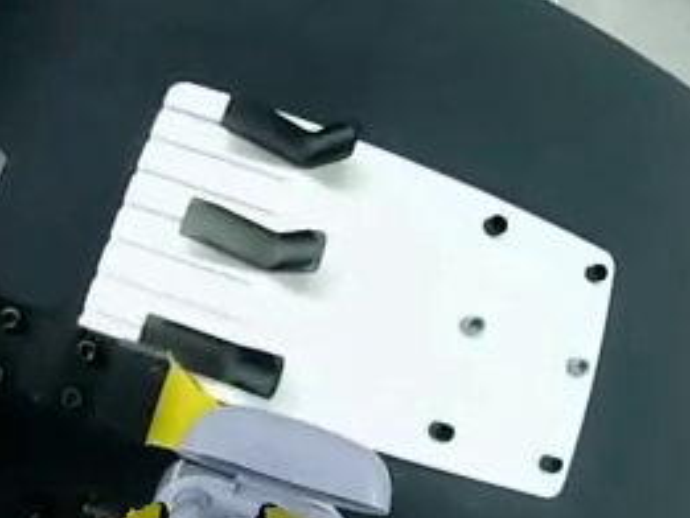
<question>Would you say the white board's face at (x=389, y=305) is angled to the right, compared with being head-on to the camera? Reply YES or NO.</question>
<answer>YES</answer>
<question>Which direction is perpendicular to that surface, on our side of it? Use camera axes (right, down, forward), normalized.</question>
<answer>x=0.24, y=-0.18, z=-0.95</answer>
